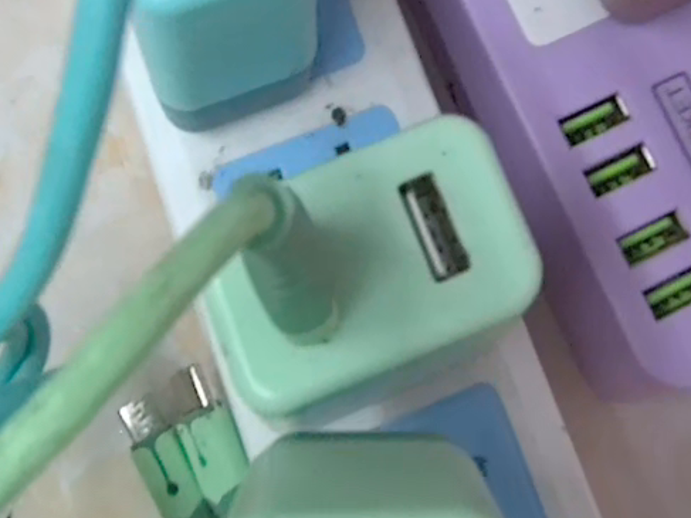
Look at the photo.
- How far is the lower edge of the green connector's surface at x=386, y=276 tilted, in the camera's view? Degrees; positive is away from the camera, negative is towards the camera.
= -7
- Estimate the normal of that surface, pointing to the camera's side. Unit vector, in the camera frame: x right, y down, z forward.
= (-0.03, -0.14, -0.99)
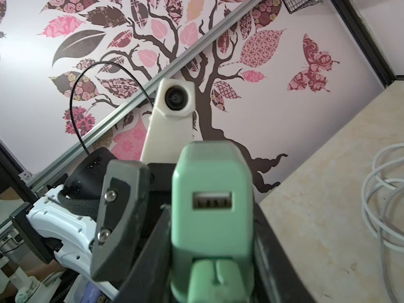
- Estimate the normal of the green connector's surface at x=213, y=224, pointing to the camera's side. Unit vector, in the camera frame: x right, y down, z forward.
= (-0.04, 0.18, -0.98)
